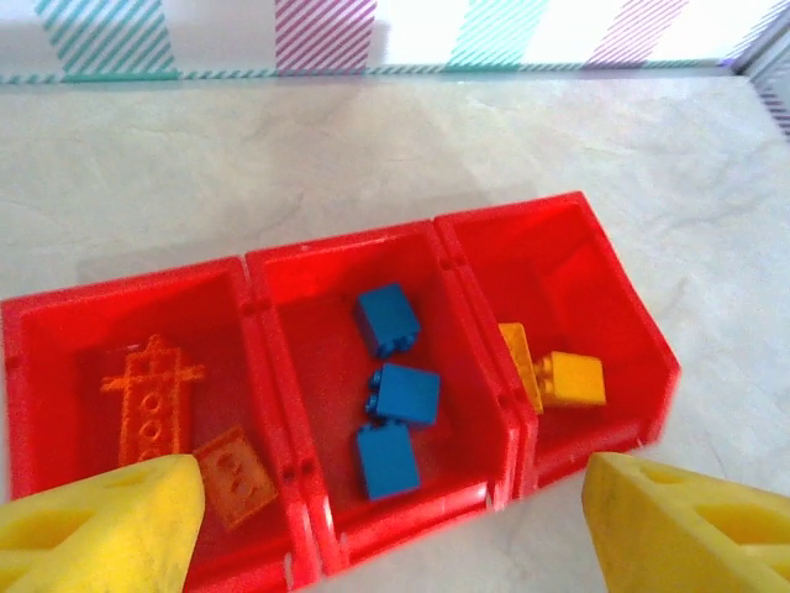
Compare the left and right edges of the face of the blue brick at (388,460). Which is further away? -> the right edge
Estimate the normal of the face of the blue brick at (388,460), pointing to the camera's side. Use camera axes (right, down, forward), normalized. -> [0.20, -0.43, -0.88]
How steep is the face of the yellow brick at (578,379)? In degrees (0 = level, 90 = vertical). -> 1 degree
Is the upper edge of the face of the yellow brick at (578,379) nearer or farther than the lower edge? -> farther
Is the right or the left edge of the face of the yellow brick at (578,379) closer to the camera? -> the left edge
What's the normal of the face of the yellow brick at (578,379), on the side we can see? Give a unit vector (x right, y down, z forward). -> [0.20, -0.41, -0.89]
